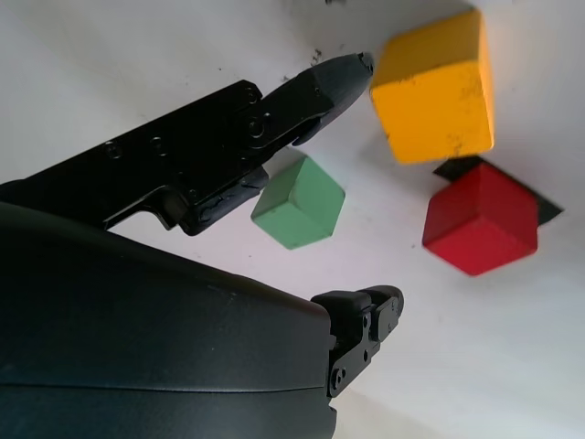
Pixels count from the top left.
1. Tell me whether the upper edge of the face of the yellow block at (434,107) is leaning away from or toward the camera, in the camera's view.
toward the camera
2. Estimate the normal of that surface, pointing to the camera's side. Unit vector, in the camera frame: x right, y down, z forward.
(-0.34, 0.74, -0.58)
